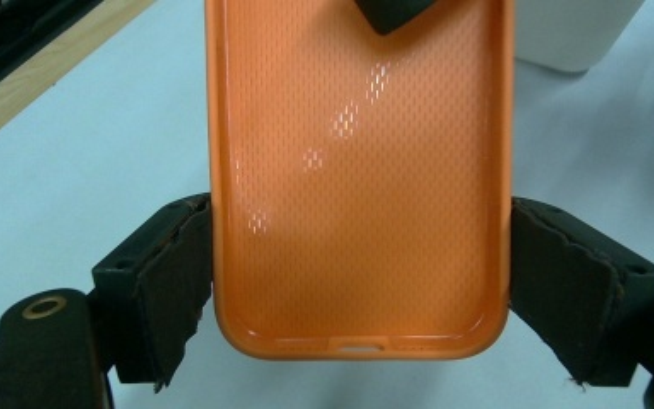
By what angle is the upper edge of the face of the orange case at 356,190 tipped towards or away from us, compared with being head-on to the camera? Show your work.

Normal (right, down, forward): (-0.04, -0.02, -1.00)
Result: Away from us by 3 degrees.

